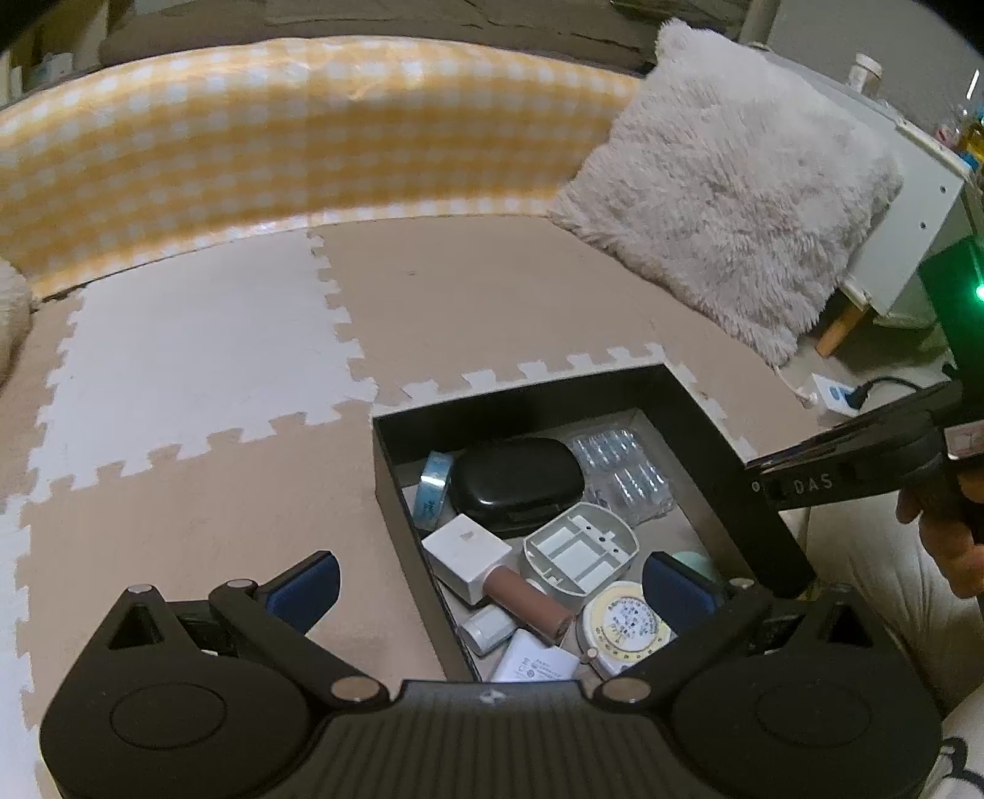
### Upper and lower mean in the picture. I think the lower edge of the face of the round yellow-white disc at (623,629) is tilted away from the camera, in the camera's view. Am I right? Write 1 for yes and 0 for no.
0

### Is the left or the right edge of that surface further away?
Right

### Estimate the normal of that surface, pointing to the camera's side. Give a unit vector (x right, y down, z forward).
(0.11, -0.72, -0.69)

